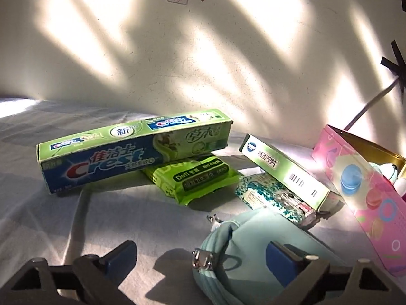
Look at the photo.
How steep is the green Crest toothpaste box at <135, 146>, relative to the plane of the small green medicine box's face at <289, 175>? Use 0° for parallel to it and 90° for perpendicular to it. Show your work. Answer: Ends: right <233, 126>; left <40, 172>
Axis, left to right (right, down, forward): [0.84, -0.20, 0.50]
Other normal: [-0.67, -0.22, -0.71]
Result: 61 degrees
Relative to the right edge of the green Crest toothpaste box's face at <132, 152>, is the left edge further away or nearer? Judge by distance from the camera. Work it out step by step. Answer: Normal (right, down, forward): [0.53, 0.54, -0.66]
Result: nearer
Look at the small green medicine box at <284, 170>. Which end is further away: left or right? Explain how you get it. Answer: Ends: right <324, 202>; left <243, 139>
Axis, left to right (right, down, forward): [0.55, 0.49, -0.67]
Result: the left end
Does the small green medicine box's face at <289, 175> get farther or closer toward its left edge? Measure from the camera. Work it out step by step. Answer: Normal (right, down, forward): [-0.67, -0.22, -0.71]
Result: farther
